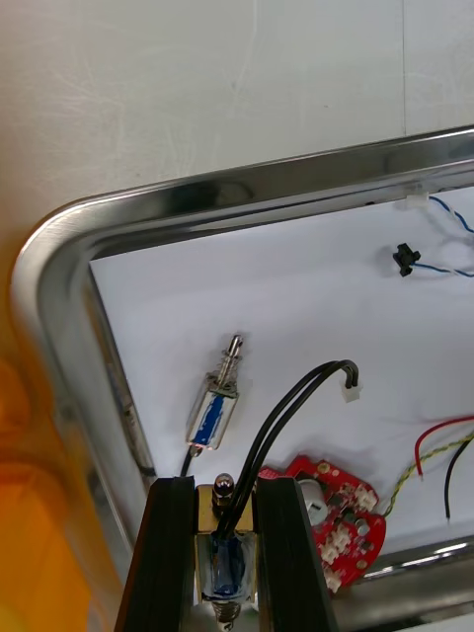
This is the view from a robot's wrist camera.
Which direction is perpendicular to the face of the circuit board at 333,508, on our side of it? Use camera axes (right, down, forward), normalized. x=0.00, y=0.30, z=-0.95
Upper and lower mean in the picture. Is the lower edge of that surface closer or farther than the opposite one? farther
